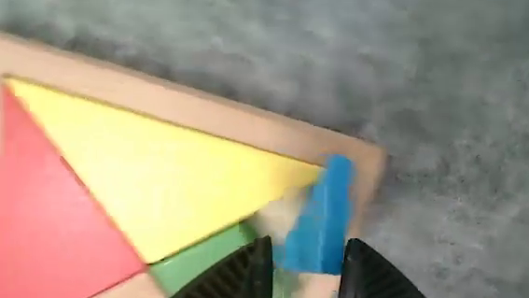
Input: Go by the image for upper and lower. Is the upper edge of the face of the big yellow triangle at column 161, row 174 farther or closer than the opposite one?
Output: closer
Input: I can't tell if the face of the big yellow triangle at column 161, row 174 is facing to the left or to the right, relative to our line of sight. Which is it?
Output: to the left
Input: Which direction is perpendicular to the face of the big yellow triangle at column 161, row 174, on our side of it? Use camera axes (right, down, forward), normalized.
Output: x=-0.09, y=0.27, z=-0.96
